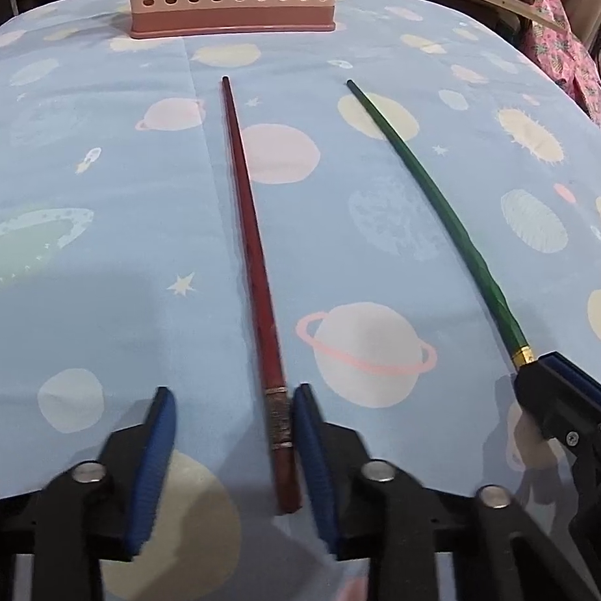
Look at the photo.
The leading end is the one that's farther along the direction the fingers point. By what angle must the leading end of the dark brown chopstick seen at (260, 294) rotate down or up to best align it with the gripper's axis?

Turn it down by 43°

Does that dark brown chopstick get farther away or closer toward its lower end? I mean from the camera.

Closer

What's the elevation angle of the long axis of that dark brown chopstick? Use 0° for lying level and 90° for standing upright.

0°

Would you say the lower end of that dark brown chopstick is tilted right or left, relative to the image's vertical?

Right

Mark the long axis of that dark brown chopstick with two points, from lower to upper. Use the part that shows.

(289, 512) and (224, 76)

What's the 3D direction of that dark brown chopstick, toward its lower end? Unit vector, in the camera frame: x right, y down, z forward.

(0.18, 0.86, -0.48)

